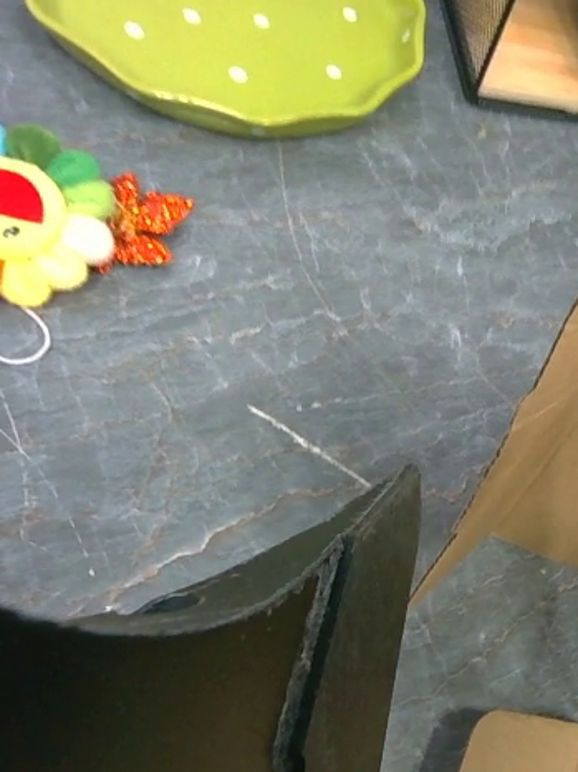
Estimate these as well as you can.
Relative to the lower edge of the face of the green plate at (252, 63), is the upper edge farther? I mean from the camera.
Yes
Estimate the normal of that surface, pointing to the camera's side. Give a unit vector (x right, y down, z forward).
x=0.07, y=-0.42, z=-0.91
